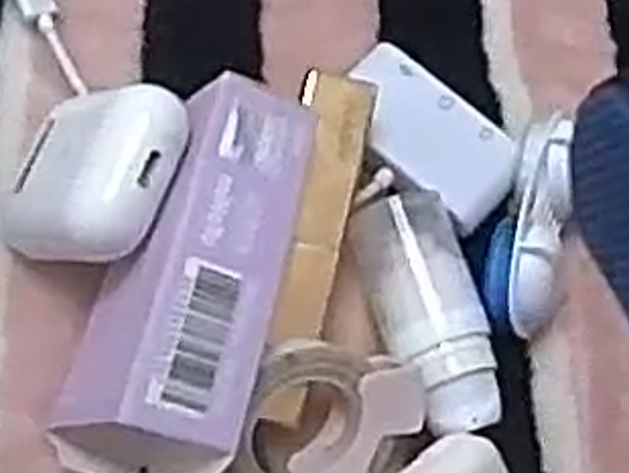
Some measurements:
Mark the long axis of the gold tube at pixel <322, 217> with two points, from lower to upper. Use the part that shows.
<290, 358> and <352, 75>
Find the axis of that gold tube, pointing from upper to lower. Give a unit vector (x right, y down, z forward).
[-0.19, 0.93, -0.30]
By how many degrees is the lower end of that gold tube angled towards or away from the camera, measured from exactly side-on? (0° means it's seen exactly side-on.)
towards by 19°
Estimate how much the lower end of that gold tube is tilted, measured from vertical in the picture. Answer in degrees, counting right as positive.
-12
